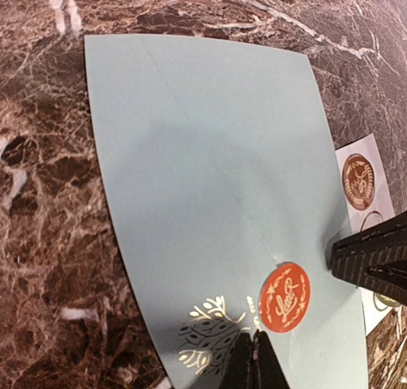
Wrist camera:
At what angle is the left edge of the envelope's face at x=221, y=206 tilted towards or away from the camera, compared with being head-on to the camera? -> 31 deg towards
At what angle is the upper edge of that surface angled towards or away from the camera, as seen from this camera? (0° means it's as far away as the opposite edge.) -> 5 deg away
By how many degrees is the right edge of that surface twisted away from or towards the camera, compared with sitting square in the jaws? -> 37 deg away
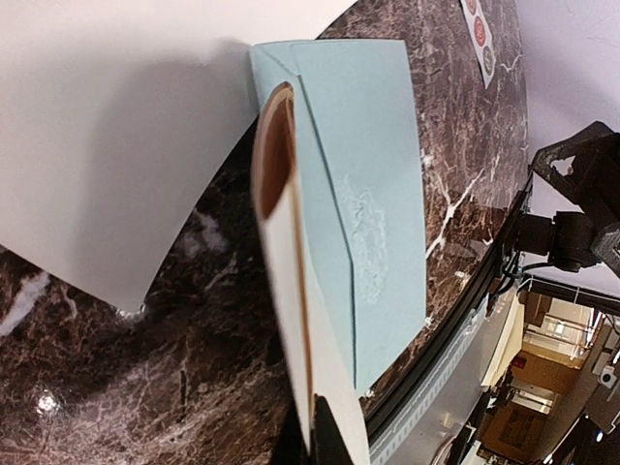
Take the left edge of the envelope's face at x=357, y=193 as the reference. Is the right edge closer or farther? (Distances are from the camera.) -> Farther
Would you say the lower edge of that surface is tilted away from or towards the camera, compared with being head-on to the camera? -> Away
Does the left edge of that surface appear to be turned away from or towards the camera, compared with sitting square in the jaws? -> Towards
